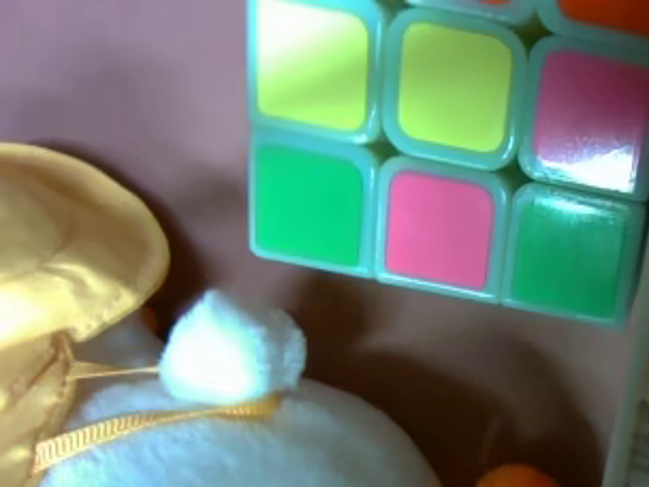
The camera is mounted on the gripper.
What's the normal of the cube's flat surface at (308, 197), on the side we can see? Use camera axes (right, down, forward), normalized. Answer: x=-0.49, y=0.19, z=-0.85
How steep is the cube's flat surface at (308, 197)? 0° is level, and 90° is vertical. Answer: 2 degrees
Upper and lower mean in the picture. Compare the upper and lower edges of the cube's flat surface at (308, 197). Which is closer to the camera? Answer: The upper edge
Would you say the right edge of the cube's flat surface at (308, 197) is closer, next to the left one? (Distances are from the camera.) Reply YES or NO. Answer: YES
